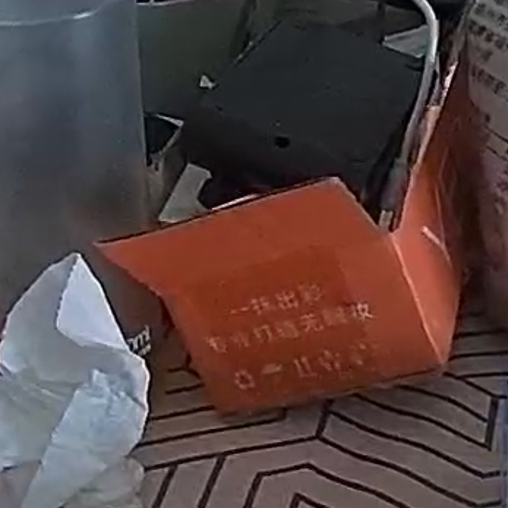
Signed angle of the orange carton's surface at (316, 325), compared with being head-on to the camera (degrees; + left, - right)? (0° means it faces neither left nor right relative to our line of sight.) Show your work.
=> Normal (right, down, forward): x=-0.20, y=0.51, z=-0.84
Result: 10
